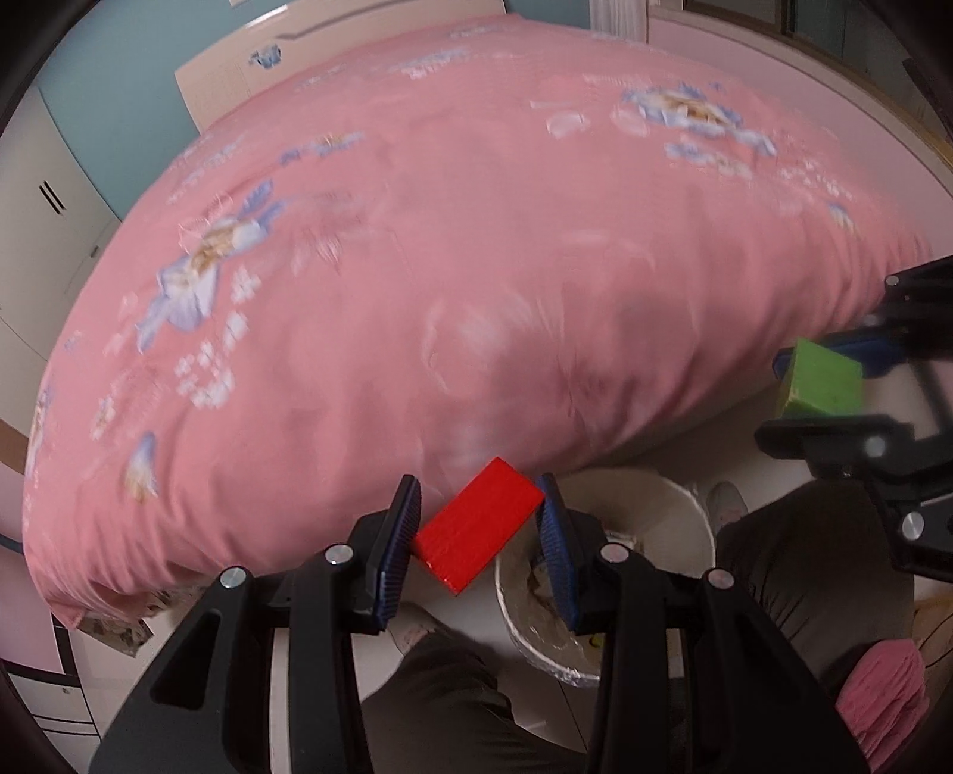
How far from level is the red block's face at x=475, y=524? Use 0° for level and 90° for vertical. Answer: 15 deg.
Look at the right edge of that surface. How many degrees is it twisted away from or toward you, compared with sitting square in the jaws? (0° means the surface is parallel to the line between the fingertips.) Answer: Away by 2 deg.
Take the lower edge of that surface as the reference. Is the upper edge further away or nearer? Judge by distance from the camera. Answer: Further away.
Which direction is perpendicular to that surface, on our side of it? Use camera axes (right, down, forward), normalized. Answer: [0.04, -0.63, -0.77]
